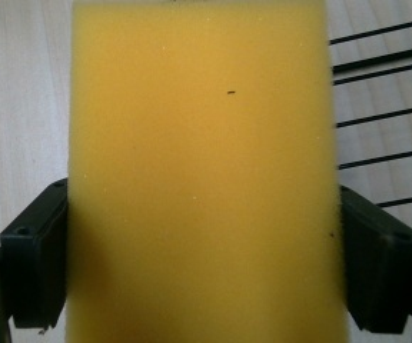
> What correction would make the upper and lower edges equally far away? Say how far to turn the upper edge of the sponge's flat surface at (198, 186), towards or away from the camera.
0°
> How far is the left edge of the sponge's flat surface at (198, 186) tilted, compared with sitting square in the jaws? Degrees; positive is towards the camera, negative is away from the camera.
0
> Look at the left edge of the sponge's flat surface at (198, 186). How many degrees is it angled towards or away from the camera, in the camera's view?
towards the camera by 6°
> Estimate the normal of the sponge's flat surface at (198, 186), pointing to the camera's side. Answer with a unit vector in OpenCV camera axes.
x=0.14, y=-0.04, z=-0.99
